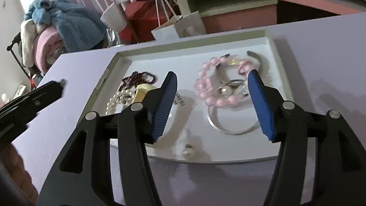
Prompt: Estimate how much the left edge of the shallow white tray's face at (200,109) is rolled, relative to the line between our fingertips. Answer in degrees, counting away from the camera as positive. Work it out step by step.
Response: Normal (right, down, forward): x=-0.37, y=-0.48, z=-0.79
Line between the fingertips: x=0.98, y=0.04, z=-0.17
Result: 15

